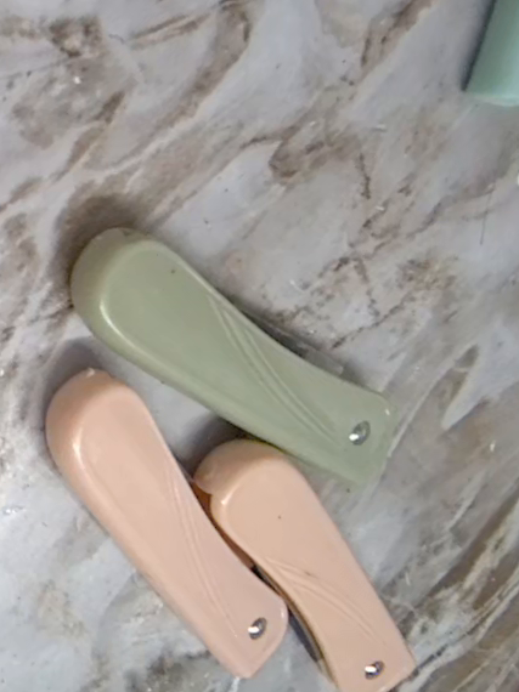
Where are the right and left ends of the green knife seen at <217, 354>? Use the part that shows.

<386, 465> and <76, 260>

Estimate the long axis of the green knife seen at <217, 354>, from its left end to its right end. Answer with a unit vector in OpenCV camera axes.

x=0.52, y=0.39, z=0.76

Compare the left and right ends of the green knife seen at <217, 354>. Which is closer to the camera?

The left end.

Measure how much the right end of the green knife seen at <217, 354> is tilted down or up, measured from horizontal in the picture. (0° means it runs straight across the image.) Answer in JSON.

{"direction": "down", "degrees": 33}

